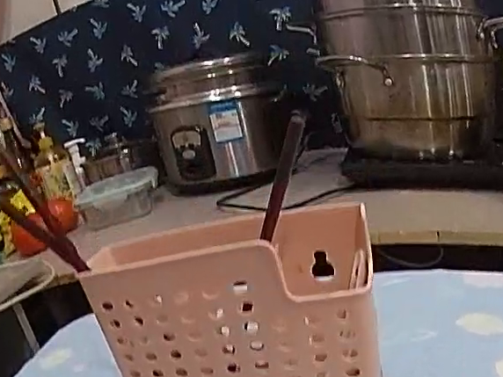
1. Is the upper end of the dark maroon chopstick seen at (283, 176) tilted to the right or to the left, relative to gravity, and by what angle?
to the right by 26°
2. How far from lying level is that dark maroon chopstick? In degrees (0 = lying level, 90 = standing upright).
63°
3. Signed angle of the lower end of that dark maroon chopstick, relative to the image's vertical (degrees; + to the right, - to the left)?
-16
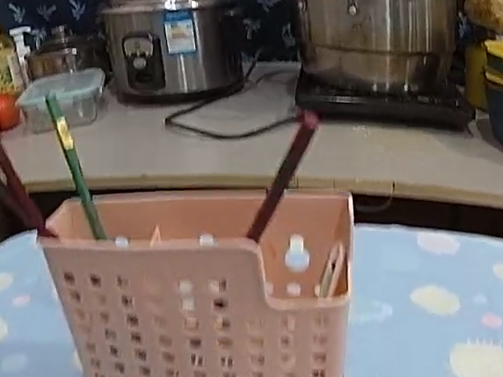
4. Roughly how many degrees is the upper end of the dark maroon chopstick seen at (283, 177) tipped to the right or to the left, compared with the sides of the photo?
to the right by 26°
